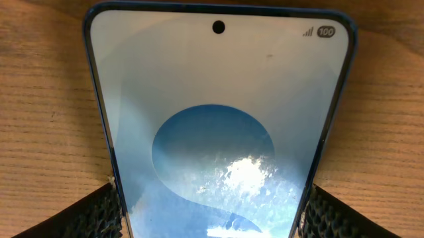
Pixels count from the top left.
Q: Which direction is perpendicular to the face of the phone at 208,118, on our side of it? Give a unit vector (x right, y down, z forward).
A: (-0.03, 0.42, -0.91)
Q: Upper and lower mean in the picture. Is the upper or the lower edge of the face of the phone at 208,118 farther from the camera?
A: Lower
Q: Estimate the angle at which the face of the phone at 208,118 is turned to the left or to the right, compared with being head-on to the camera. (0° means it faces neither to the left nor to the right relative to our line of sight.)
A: 3 degrees left
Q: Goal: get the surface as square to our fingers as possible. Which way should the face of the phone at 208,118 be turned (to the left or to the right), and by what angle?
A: Turn it 1 degree right
